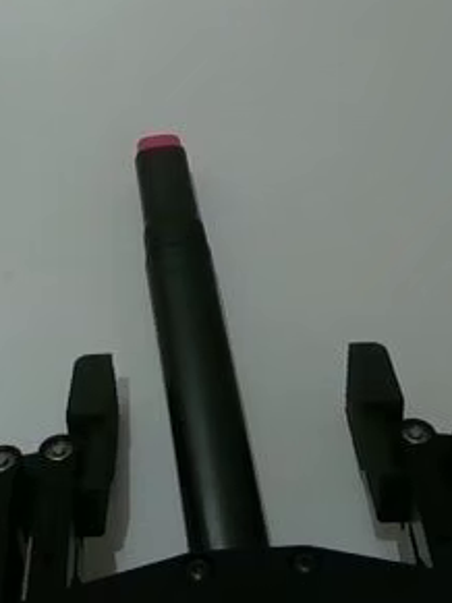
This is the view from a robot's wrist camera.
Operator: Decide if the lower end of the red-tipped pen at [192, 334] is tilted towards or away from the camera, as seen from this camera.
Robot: towards
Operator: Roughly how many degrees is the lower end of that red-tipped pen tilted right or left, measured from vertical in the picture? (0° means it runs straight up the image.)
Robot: right by 9°
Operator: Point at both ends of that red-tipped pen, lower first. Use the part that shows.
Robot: [227, 554] and [160, 135]
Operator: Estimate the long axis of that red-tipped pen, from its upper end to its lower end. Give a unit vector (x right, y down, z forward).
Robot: x=0.17, y=0.88, z=-0.44
